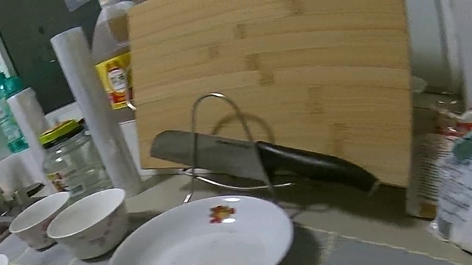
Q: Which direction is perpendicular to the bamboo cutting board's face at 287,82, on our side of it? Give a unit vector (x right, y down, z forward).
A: x=-0.54, y=0.02, z=-0.84
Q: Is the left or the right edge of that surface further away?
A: Left.
